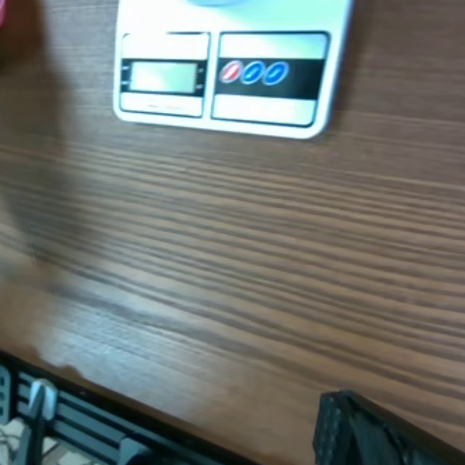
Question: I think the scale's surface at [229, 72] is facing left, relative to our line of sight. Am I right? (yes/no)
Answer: Yes.

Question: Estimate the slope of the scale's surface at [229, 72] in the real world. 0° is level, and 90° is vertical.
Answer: 7°.

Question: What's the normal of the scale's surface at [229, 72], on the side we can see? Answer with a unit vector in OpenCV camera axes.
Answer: [-0.29, 0.26, -0.92]

